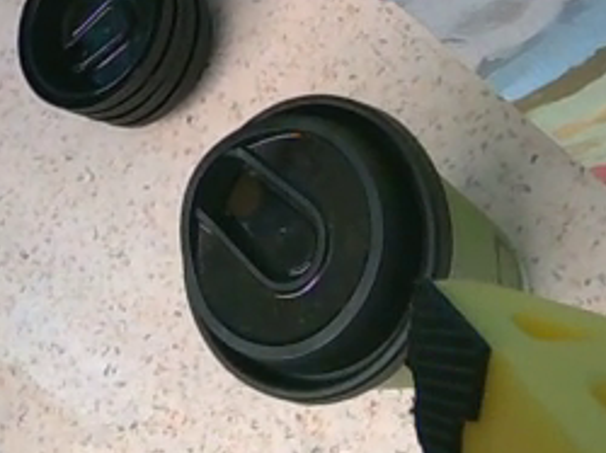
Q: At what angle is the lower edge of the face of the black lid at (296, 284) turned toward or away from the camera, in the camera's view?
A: toward by 7 deg
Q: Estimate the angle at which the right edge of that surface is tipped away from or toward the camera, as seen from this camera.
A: toward by 35 deg
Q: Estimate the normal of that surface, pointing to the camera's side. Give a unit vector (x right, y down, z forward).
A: [-0.56, -0.15, -0.81]
